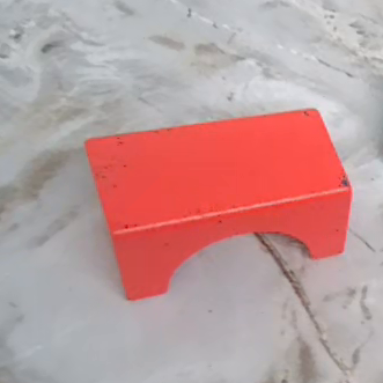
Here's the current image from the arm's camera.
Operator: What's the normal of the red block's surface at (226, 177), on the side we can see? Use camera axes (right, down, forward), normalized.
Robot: [-0.04, -0.64, -0.77]
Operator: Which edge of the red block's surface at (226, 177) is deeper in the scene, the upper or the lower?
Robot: Upper.
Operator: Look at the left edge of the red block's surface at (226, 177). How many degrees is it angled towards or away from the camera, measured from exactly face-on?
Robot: 1 degree away.
